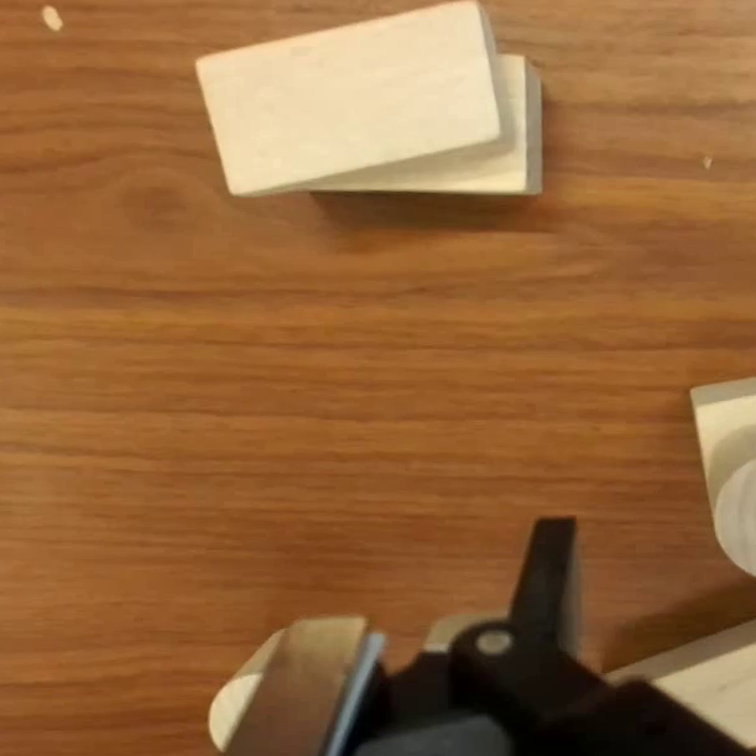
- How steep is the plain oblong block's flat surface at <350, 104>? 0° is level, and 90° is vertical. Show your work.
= Normal (right, down, forward): x=-0.33, y=0.17, z=-0.93
Up: x=-0.31, y=0.13, z=-0.94
Result: 2°
